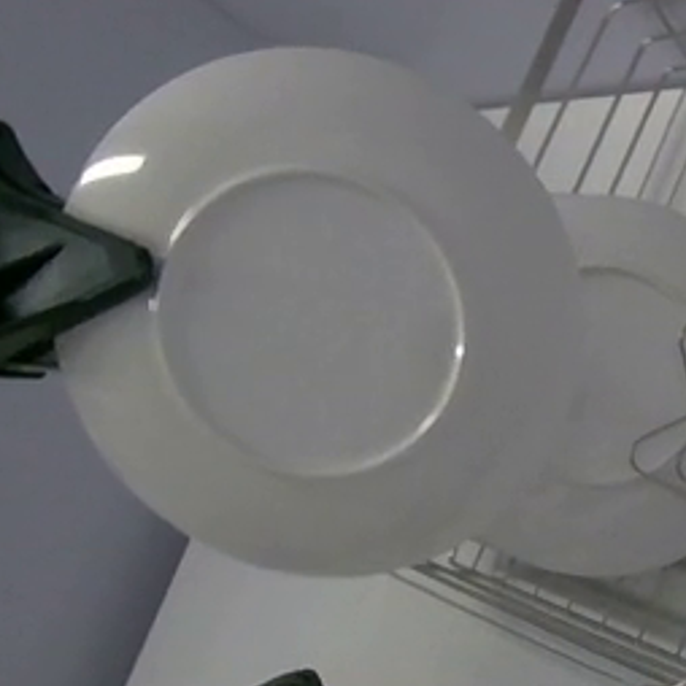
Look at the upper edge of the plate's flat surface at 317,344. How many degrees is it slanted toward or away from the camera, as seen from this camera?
Toward the camera by 1°.
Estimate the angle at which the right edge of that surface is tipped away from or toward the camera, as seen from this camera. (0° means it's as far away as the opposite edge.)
Toward the camera by 6°.
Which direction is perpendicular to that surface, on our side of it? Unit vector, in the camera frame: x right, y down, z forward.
[-0.09, 0.02, -1.00]
